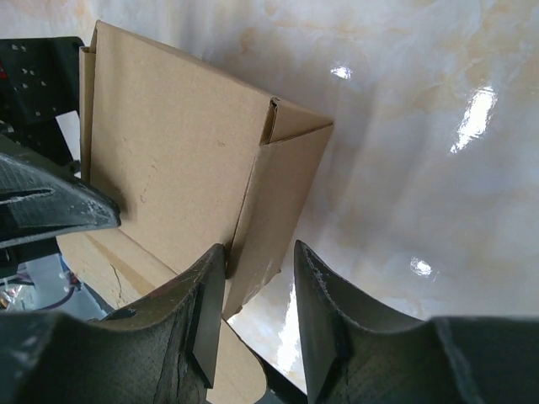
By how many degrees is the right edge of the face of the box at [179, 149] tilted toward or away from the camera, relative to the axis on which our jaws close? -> toward by 34°
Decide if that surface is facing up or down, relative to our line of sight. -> down
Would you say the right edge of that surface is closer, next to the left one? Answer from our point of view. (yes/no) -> yes
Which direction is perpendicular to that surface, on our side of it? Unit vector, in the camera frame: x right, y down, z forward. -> x=-0.55, y=0.24, z=-0.80
